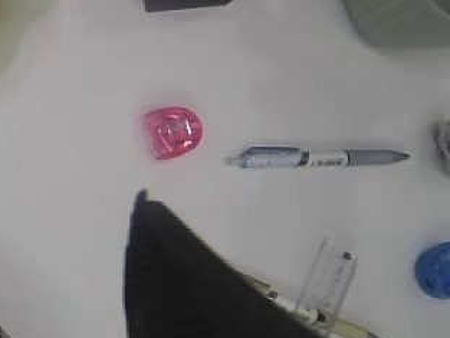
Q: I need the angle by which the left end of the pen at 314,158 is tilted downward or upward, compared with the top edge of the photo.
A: 0 degrees
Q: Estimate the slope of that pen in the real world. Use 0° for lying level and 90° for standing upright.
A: 0 degrees
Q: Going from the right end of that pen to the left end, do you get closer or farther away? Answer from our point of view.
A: Closer
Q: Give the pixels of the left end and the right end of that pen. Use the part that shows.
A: 227,158 and 409,157
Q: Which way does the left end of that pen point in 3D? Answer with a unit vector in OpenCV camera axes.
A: (-0.89, 0.03, -0.45)
